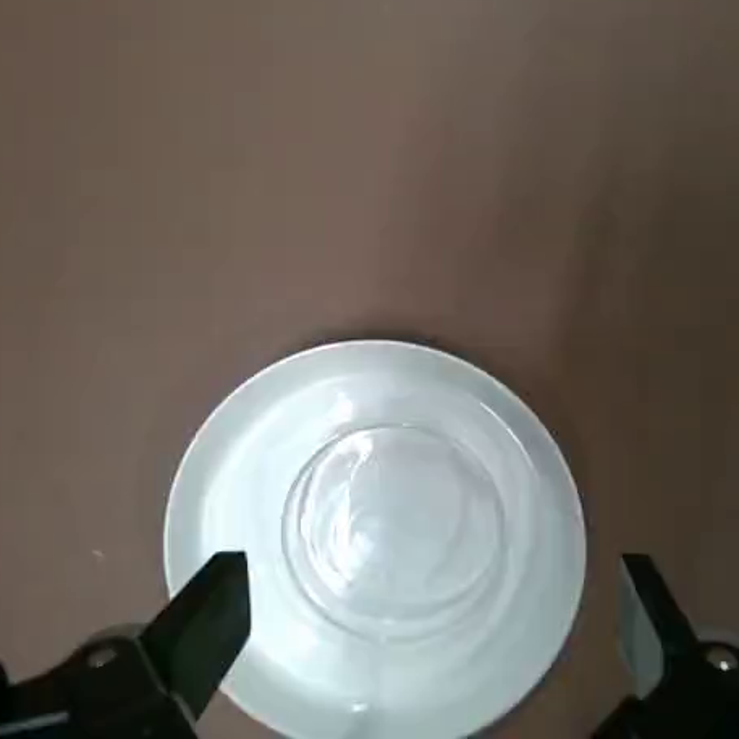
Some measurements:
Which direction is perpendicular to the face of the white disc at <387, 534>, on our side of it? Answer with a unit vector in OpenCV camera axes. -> [-0.17, 0.05, -0.98]
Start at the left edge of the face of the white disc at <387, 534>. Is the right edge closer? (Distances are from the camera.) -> yes
